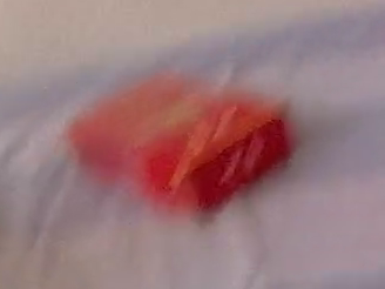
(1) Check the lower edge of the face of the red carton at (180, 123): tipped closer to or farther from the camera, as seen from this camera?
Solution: Closer.
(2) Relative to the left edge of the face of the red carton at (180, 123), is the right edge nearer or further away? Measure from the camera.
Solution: Nearer.
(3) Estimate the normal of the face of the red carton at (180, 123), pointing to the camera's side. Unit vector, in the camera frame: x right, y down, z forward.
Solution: x=-0.24, y=-0.86, z=-0.44
